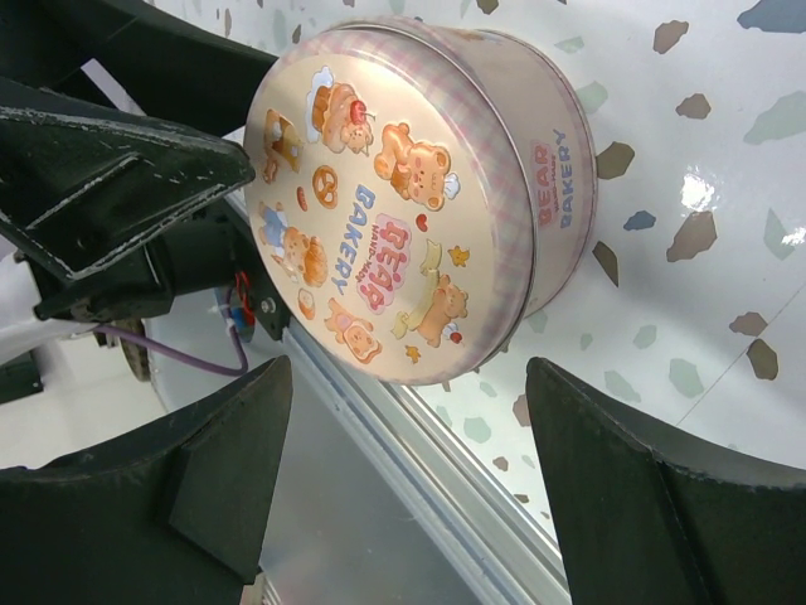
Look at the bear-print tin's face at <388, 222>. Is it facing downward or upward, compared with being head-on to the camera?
down
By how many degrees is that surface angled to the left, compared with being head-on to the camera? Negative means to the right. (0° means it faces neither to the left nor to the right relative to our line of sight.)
40
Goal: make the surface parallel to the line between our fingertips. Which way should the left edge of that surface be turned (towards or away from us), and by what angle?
turn it towards us by 35 degrees
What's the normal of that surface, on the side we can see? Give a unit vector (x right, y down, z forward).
x=-0.60, y=0.41, z=-0.69
